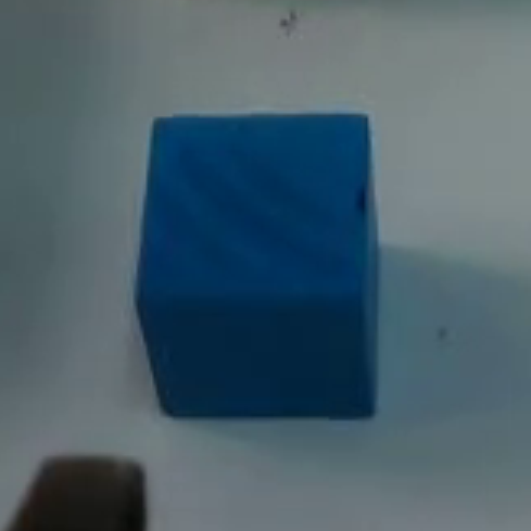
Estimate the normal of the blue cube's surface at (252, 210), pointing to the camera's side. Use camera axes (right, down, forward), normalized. [-0.08, -0.58, -0.81]
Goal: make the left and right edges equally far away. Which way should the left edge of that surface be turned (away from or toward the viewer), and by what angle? Turn it 6 deg toward the viewer.
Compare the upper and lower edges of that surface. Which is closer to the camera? The lower edge.
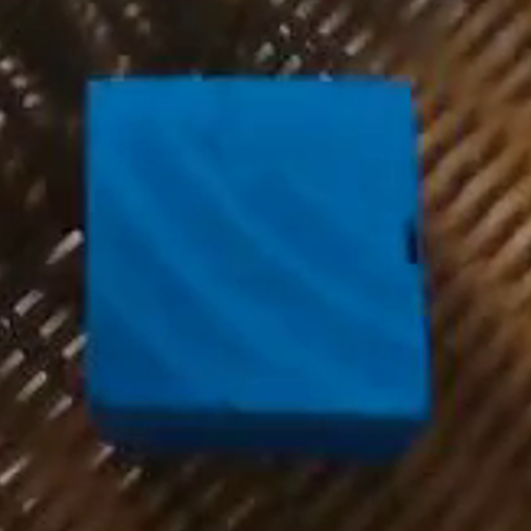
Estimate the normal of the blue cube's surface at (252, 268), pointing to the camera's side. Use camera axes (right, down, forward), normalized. [0.02, -0.15, -0.99]
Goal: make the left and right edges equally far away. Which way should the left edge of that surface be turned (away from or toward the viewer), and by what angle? Turn it 1 deg away from the viewer.
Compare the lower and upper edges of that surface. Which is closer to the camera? The lower edge.
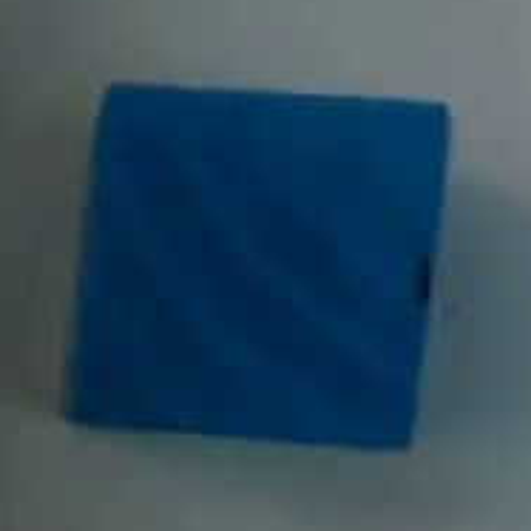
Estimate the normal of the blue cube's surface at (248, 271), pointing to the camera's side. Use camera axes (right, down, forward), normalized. [0.15, -0.12, -0.98]
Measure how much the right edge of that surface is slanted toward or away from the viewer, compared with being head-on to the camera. 8 deg away from the viewer.
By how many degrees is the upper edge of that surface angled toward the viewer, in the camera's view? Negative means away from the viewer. -7
